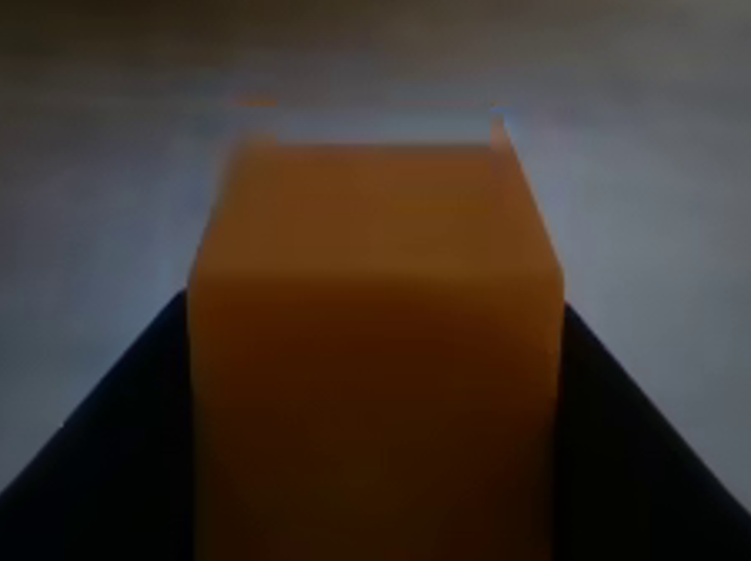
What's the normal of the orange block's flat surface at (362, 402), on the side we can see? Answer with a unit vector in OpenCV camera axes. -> x=0.06, y=0.37, z=-0.93
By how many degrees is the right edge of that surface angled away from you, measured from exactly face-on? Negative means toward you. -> 3
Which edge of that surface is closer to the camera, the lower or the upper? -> upper
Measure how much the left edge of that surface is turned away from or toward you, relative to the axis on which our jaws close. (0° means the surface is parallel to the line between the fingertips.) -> toward by 6 degrees
